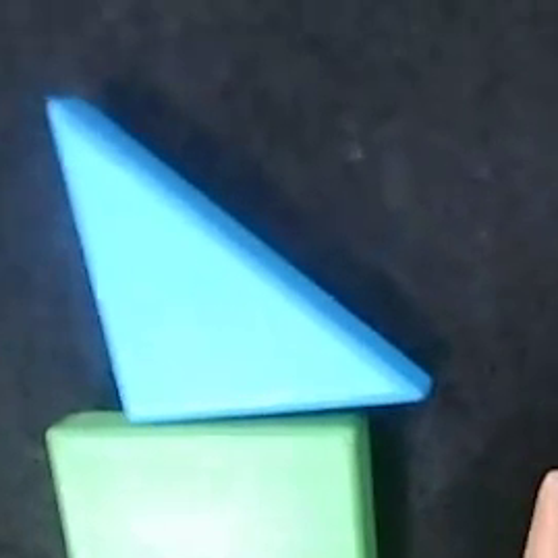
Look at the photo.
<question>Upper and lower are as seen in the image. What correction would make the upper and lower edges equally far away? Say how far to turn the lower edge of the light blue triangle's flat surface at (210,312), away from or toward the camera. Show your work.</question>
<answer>Normal (right, down, forward): x=-0.28, y=0.14, z=-0.95
Result: Turn it 11 degrees toward the camera.</answer>
